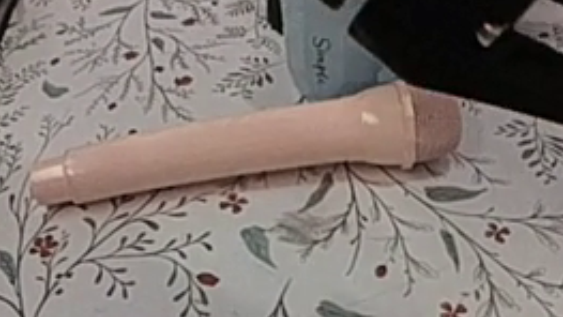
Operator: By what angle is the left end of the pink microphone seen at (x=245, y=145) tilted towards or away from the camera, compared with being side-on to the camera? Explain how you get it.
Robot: Ends: left (x=31, y=190); right (x=461, y=117)
Axis, right to left (right, down, forward): (-0.99, 0.15, -0.01)
Result: 2° away
